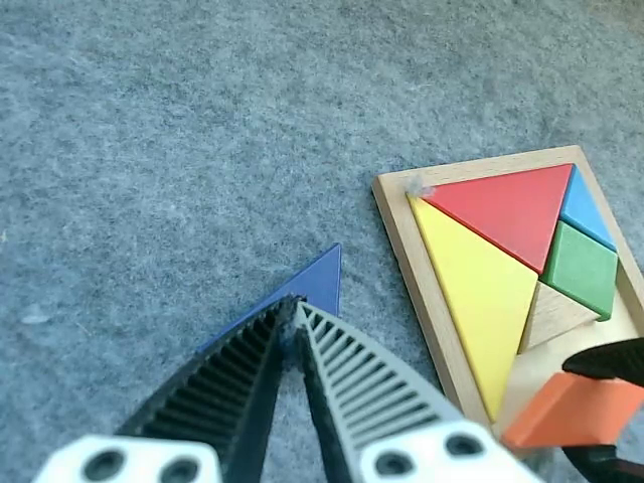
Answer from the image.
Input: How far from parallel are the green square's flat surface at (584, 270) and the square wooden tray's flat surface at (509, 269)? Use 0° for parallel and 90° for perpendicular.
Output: 3 degrees.
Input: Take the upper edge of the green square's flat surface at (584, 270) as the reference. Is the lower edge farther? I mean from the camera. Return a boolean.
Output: False
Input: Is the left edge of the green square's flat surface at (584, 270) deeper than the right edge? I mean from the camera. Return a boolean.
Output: False
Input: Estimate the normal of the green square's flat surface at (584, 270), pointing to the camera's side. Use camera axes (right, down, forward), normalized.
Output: x=0.30, y=-0.33, z=-0.89
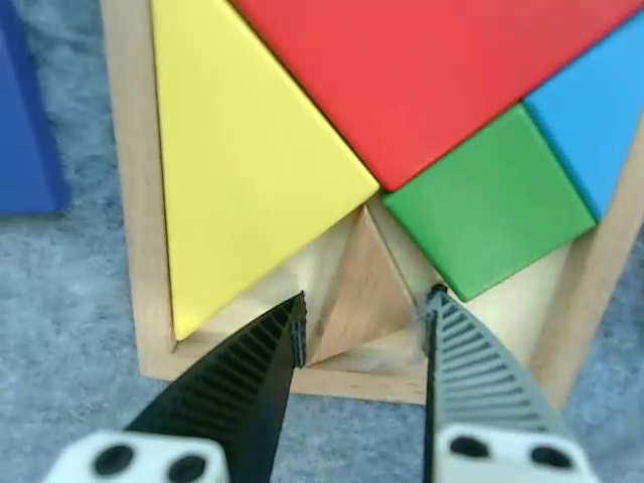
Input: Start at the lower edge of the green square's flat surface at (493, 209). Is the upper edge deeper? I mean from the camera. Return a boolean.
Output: False
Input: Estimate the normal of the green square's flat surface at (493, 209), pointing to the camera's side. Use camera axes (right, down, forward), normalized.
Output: x=-0.04, y=0.38, z=-0.93
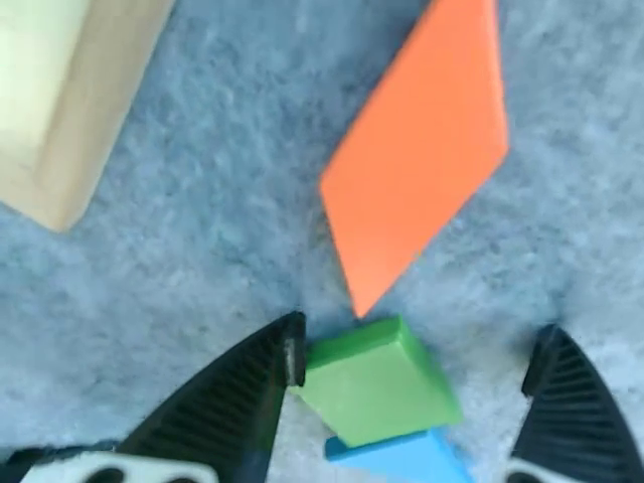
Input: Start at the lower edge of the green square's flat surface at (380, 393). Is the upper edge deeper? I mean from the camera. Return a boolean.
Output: False
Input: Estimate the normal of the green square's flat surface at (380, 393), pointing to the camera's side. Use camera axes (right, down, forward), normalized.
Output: x=-0.17, y=0.59, z=-0.79
